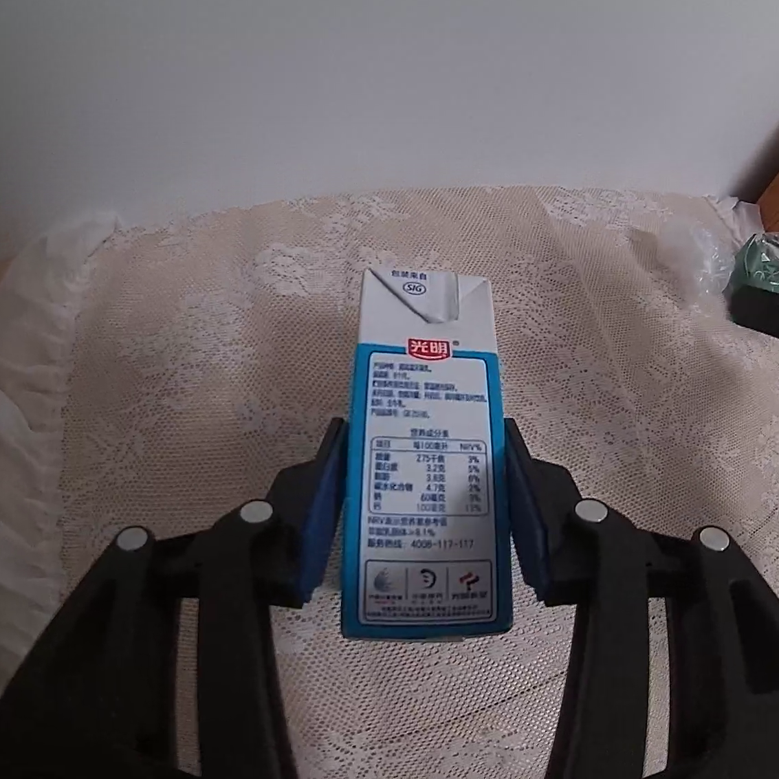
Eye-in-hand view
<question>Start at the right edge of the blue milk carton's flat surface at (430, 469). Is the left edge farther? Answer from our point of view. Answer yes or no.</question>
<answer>no</answer>
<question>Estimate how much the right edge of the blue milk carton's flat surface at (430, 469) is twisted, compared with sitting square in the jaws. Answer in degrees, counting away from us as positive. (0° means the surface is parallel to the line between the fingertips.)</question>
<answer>7</answer>
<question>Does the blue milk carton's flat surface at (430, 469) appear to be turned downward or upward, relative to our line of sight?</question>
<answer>up</answer>
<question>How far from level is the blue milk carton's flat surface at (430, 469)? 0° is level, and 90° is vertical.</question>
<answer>3°</answer>
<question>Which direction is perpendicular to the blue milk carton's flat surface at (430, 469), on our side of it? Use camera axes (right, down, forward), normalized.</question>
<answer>x=0.07, y=-0.44, z=-0.90</answer>
